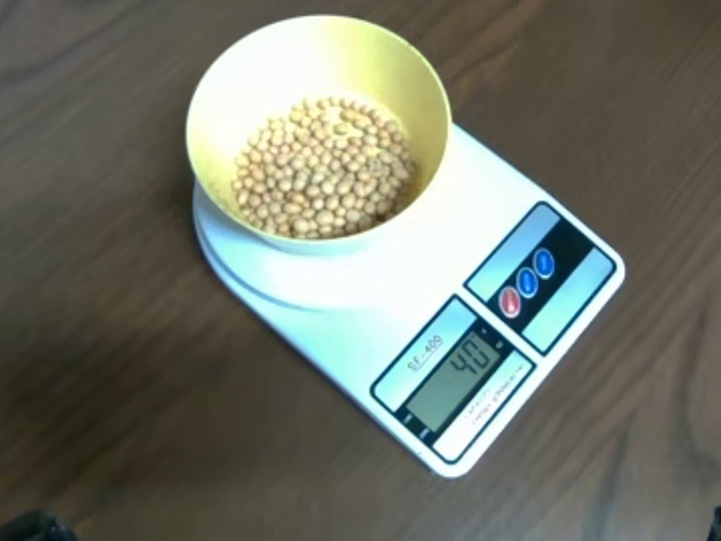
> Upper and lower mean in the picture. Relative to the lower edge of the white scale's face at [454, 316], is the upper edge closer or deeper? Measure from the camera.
Deeper
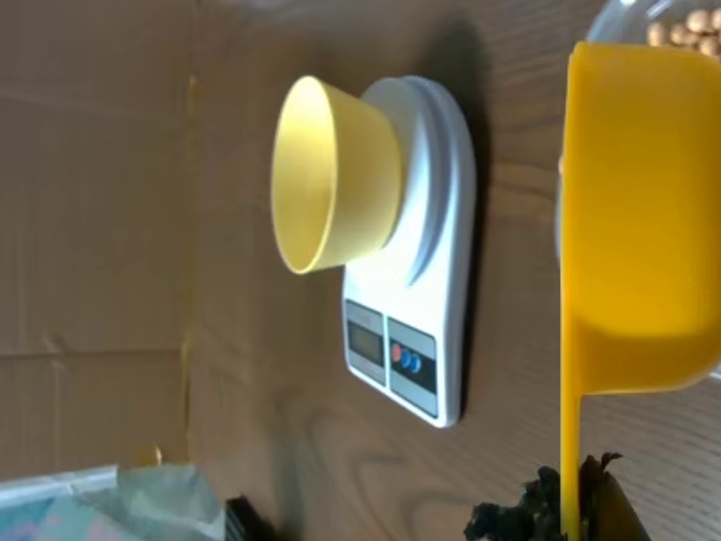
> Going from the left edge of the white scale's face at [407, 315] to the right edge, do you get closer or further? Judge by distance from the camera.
Closer
